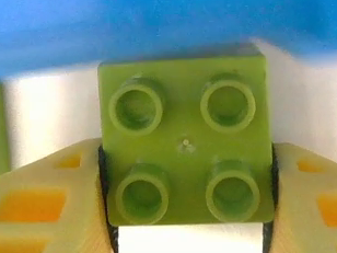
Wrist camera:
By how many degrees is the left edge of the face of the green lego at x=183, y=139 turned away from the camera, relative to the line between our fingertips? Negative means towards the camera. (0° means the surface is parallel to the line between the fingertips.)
2
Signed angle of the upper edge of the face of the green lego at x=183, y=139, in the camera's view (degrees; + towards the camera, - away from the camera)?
17
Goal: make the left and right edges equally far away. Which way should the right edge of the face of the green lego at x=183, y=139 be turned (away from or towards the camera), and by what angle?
turn it away from the camera by 3°
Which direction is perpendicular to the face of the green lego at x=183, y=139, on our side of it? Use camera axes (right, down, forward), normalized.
[-0.08, 0.27, -0.96]
